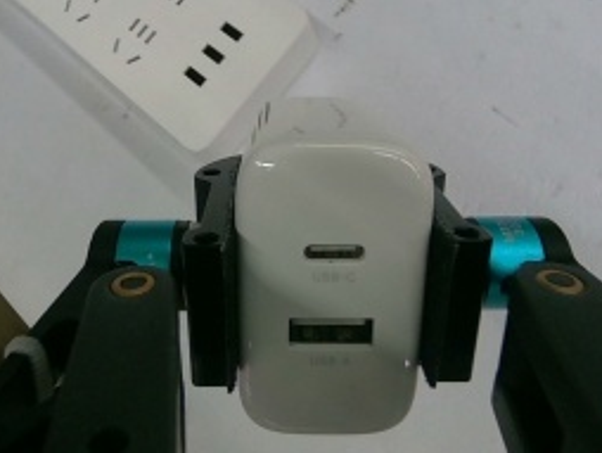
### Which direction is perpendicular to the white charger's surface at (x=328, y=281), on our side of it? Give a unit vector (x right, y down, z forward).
x=0.04, y=0.37, z=-0.93

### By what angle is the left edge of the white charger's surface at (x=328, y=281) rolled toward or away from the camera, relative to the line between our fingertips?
away by 2°

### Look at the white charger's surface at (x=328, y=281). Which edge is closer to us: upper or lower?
upper

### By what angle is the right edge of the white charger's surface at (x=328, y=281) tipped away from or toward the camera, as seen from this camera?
away by 5°

